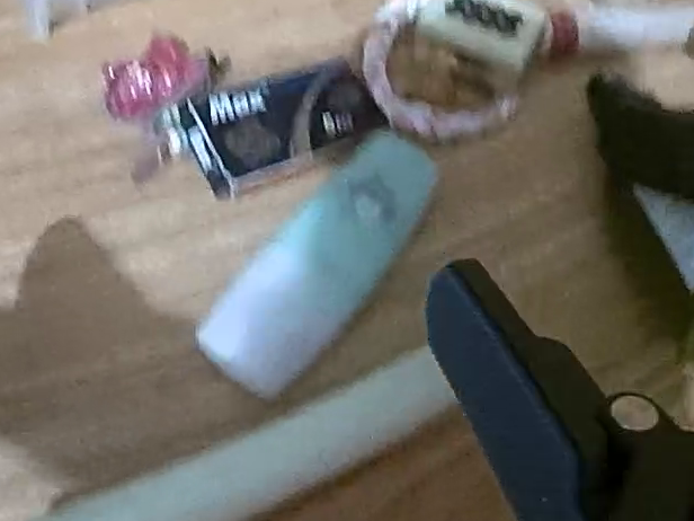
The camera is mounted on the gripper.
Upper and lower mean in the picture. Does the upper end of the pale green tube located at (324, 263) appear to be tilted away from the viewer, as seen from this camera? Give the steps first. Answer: Ends: upper (417, 145); lower (226, 376)
Axis, lower to upper (right, down, forward): [0.54, -0.68, 0.48]
Result: yep
